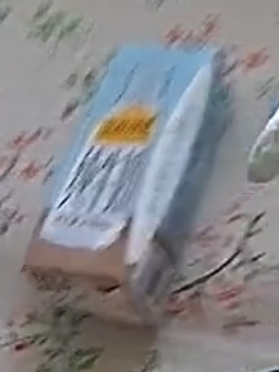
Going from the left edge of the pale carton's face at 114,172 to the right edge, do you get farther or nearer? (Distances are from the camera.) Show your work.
Normal (right, down, forward): (-0.35, -0.61, -0.71)
Result: nearer
